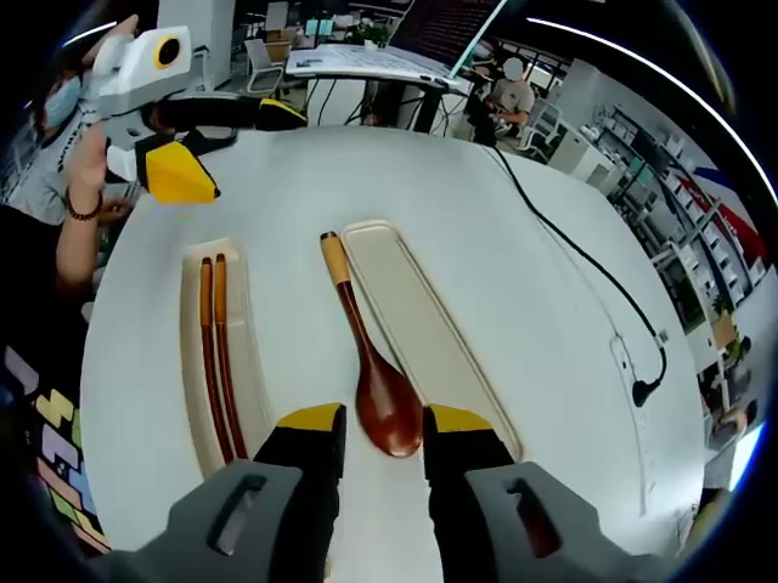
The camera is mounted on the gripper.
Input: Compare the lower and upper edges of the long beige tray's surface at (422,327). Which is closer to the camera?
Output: lower
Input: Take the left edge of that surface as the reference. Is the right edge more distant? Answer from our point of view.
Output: yes
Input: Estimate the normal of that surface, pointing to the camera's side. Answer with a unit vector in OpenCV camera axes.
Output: (0.22, -0.54, -0.81)
